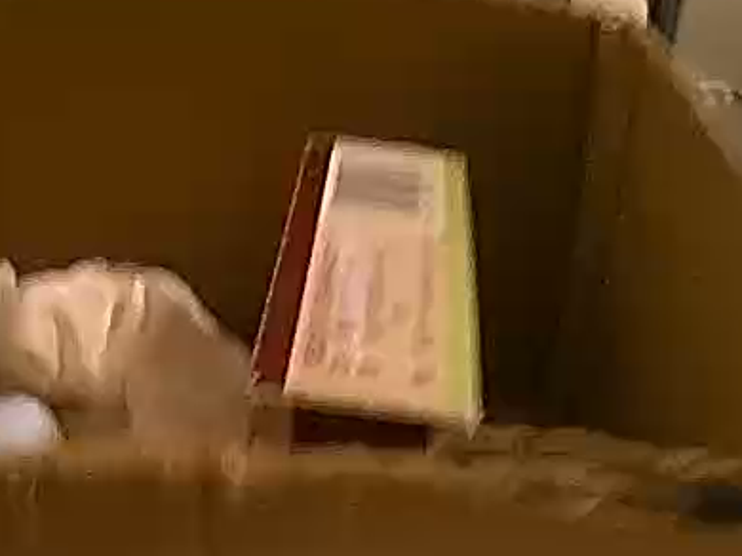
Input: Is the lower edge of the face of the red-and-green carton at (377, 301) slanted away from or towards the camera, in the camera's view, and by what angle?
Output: 61 degrees towards
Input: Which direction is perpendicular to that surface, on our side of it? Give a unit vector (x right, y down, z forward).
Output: x=0.10, y=-0.88, z=-0.46
